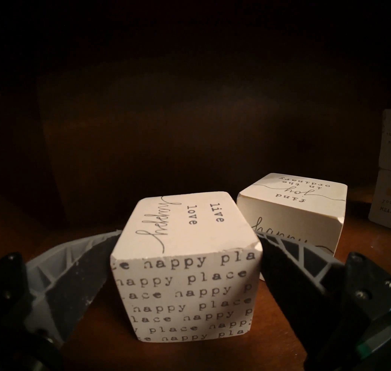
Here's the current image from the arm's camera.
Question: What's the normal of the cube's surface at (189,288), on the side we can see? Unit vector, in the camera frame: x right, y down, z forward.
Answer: [0.11, 0.32, -0.94]

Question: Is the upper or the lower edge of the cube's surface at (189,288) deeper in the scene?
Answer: The lower edge

